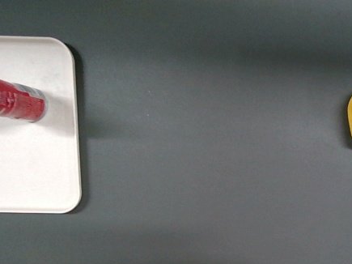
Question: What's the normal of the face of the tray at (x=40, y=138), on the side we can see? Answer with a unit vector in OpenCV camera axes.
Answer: [-0.24, -0.08, -0.97]

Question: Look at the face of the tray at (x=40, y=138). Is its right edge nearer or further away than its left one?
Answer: nearer

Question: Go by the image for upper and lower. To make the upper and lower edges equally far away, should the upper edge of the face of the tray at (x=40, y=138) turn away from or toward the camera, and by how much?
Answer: turn it toward the camera by 2°

